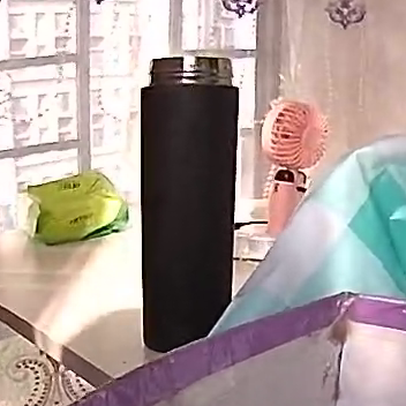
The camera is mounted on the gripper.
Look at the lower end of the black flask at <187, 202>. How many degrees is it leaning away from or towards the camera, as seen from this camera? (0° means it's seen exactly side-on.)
7 deg away from the camera
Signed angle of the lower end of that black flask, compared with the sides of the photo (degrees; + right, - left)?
0
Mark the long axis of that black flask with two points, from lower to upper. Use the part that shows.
<188, 352> and <188, 55>
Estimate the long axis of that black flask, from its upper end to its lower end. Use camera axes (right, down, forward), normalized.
(0.00, 0.99, 0.12)
